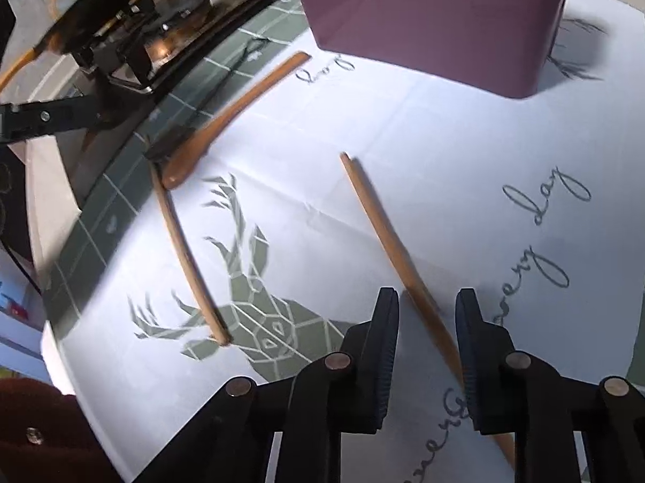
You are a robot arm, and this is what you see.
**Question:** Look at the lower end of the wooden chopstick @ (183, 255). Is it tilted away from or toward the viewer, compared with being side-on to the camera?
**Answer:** toward

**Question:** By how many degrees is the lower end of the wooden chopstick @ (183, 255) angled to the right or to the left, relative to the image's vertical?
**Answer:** right by 22°

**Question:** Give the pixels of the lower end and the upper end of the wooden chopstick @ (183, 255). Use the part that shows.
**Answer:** (227, 344) and (153, 160)

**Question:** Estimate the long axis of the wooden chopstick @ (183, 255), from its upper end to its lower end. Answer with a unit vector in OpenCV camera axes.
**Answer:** [0.56, 0.65, -0.51]

